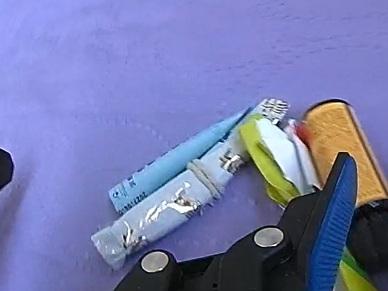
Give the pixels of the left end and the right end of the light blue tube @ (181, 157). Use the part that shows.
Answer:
(113, 205) and (251, 109)
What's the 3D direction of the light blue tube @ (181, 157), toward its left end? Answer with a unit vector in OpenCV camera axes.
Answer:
x=-0.83, y=0.55, z=0.04
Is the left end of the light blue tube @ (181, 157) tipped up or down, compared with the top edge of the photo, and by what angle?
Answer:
35 deg down
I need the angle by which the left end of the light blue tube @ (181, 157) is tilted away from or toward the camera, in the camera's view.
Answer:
5 deg away from the camera
